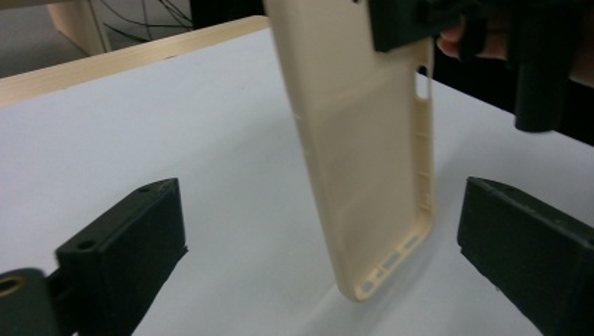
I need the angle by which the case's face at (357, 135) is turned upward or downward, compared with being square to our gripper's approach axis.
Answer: down by 3 degrees
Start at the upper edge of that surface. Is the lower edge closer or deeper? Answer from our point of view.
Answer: deeper
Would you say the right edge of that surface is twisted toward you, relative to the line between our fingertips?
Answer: no
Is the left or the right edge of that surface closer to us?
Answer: left
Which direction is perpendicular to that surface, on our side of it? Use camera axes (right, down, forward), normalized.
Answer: (0.57, 0.29, -0.77)
